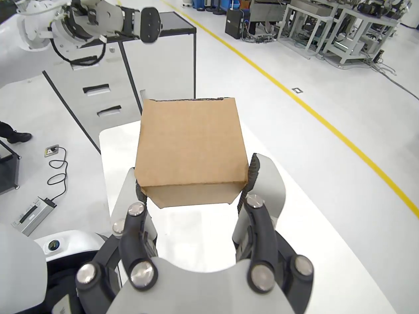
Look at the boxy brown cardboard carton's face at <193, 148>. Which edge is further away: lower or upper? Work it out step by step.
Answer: Normal (right, down, forward): [0.07, -0.44, -0.89]
Result: the upper edge
